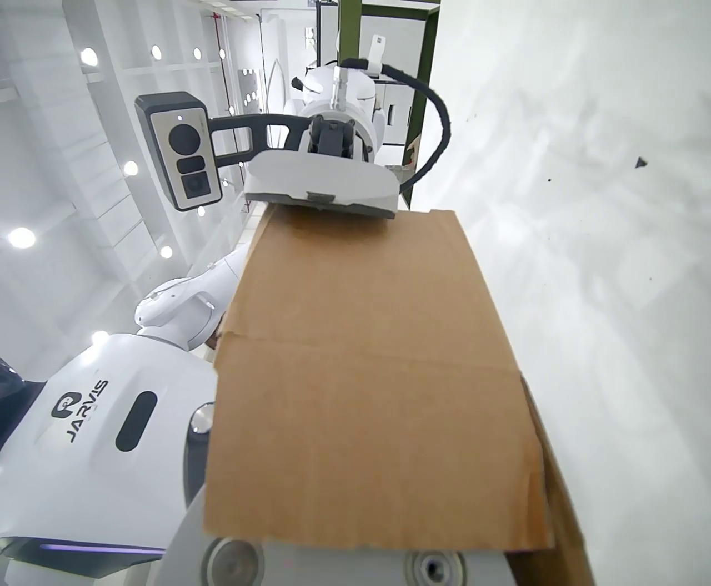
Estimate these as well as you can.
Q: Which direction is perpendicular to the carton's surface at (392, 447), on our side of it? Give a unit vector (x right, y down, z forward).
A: (0.06, -0.47, -0.88)
